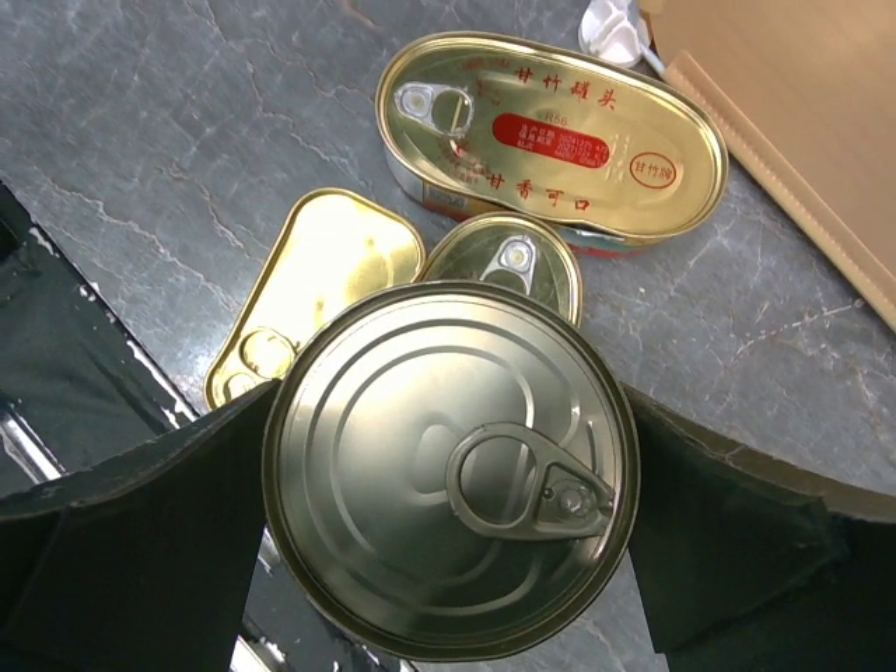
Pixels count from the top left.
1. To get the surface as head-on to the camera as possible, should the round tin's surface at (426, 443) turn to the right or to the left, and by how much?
Turn it to the right by 3°
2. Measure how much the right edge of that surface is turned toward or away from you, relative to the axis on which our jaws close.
Toward me by 1°
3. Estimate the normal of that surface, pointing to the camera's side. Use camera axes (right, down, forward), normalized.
x=-0.01, y=-0.12, z=-0.99
